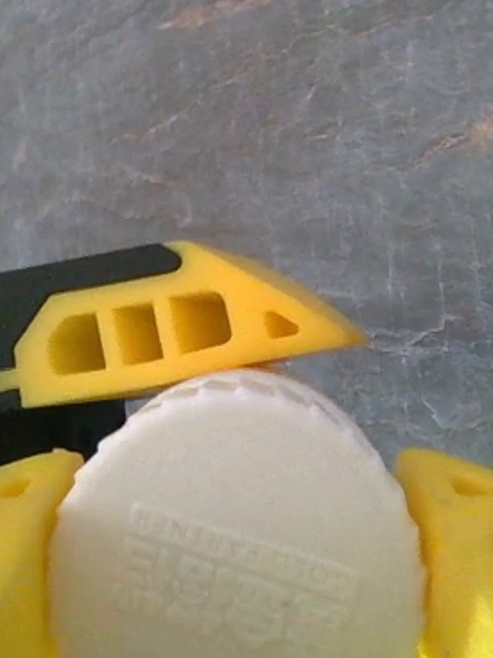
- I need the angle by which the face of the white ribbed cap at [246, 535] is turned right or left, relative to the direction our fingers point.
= 2° left
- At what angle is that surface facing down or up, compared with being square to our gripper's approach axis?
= 32° up
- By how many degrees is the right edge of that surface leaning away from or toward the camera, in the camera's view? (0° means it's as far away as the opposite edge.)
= 2° toward the camera
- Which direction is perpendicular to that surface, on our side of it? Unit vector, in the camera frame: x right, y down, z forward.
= [-0.03, 0.05, -1.00]
